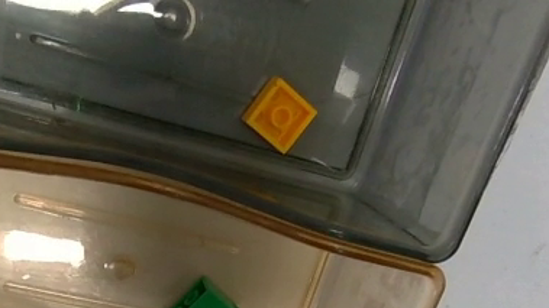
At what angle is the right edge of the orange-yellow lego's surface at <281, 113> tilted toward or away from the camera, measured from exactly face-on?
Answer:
away by 11°
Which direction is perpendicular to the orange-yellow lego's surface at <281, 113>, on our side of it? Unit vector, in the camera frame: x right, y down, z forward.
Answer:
[0.18, 0.10, -0.98]
